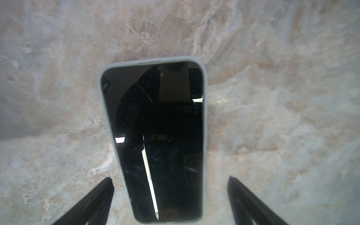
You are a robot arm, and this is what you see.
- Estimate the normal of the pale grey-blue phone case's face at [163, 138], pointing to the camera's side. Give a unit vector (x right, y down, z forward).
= (0.05, 0.32, -0.95)
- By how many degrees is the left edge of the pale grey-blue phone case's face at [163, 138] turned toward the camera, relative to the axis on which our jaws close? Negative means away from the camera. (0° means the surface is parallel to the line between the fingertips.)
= -2
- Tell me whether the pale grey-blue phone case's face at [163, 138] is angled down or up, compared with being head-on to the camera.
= down
